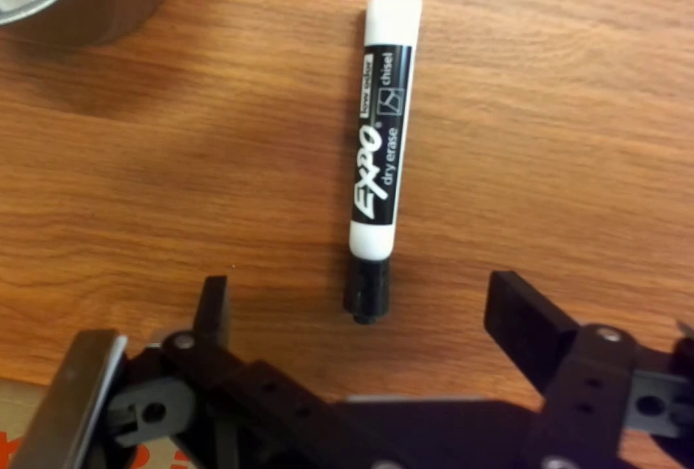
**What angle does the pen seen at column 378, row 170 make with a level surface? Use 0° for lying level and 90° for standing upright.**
1 degree

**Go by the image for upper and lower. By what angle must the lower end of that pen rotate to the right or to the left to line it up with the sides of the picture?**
turn it to the right by 6 degrees

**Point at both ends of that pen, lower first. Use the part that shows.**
column 363, row 323 and column 396, row 0

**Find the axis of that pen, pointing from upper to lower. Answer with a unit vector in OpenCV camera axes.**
[-0.08, 0.96, 0.26]

